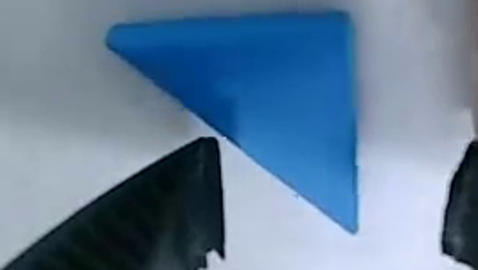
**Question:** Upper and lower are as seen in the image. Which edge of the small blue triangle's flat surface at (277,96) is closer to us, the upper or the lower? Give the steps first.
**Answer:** Normal (right, down, forward): x=-0.01, y=0.47, z=-0.88
Result: upper

